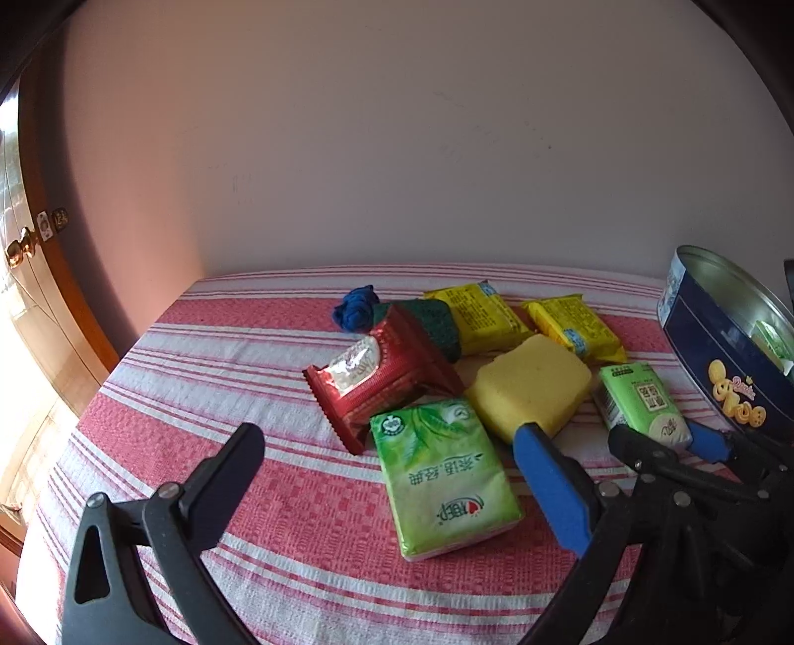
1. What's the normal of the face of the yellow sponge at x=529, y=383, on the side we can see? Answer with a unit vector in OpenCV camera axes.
[-0.03, -0.81, -0.58]
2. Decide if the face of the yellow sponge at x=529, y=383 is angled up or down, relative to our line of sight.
up
